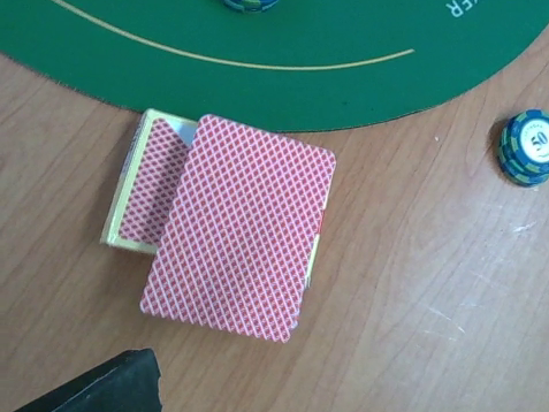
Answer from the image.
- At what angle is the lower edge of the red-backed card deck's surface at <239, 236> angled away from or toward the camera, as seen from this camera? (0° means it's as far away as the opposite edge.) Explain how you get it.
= Normal (right, down, forward): (0.08, -0.15, -0.99)
Result: 5° toward.
